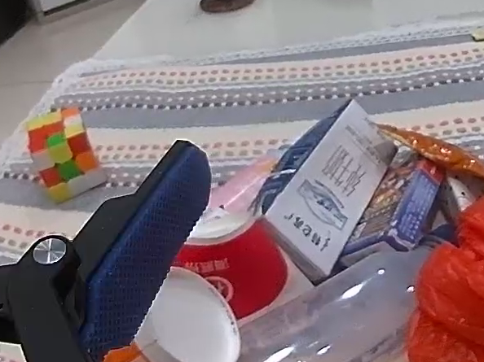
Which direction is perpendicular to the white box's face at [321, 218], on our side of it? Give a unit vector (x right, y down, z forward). (0.48, -0.34, -0.81)
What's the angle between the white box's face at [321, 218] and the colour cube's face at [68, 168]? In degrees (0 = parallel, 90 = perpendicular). 48°
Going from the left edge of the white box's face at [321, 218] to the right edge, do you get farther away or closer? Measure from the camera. Farther away
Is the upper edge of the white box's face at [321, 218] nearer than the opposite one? No
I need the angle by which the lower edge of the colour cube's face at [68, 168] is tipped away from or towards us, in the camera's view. 29° away
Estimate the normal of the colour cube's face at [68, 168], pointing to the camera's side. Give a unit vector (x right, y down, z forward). (0.45, 0.48, -0.76)
